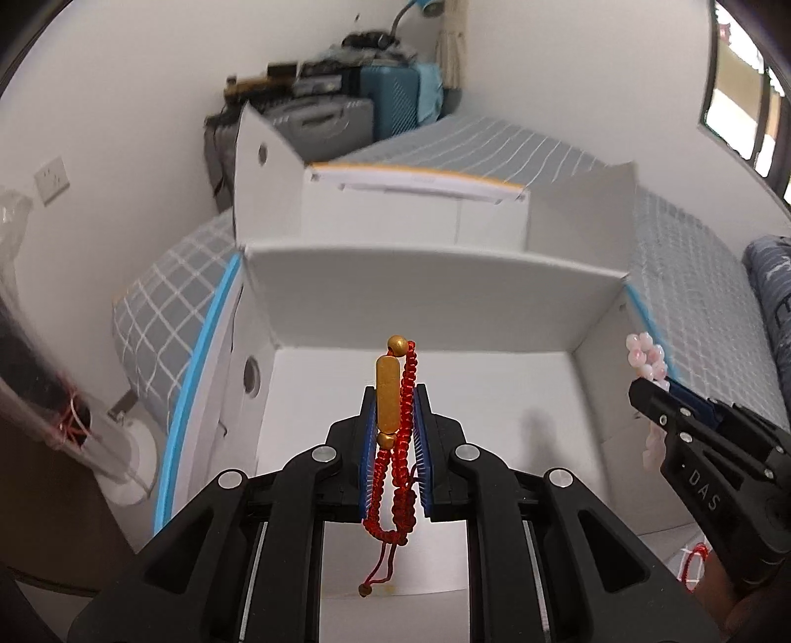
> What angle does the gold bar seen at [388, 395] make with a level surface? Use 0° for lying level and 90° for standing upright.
23 degrees
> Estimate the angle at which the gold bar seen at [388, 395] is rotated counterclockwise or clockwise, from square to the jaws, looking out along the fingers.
clockwise by 1 degree
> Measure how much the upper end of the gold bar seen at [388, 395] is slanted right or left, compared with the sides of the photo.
right by 1 degree
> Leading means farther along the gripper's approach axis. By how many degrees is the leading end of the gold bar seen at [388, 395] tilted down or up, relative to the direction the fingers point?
up by 58 degrees
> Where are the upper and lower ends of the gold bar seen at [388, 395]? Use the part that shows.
[389, 355] and [388, 434]
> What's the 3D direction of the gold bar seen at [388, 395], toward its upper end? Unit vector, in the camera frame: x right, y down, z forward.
(0.01, -0.96, 0.29)
